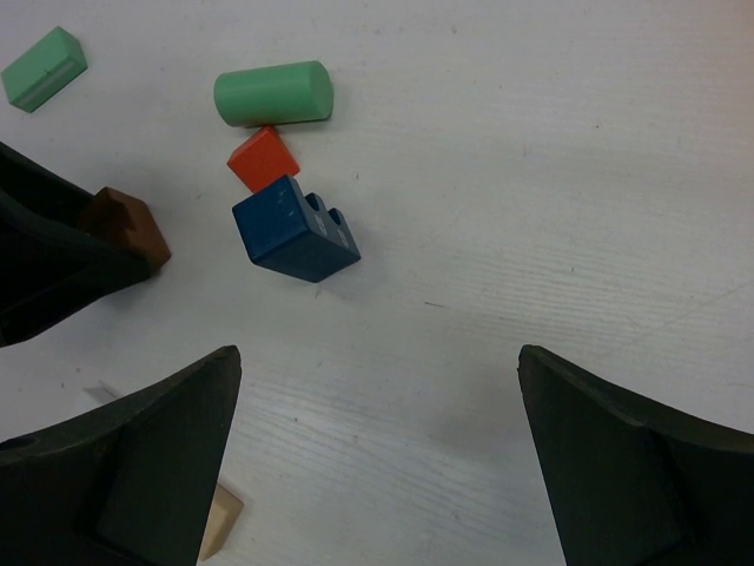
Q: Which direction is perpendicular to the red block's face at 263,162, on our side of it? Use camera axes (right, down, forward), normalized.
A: [0.15, 0.53, -0.83]
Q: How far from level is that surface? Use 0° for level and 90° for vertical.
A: 48°
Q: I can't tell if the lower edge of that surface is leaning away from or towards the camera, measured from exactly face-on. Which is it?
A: away
